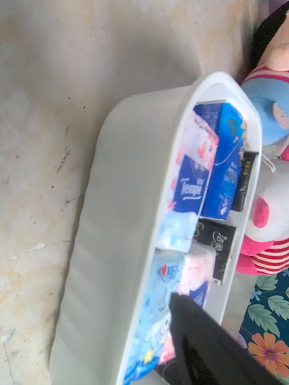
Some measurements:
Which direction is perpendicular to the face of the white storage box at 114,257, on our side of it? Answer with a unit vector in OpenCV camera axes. (-0.67, -0.13, -0.73)
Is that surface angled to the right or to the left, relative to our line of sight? left
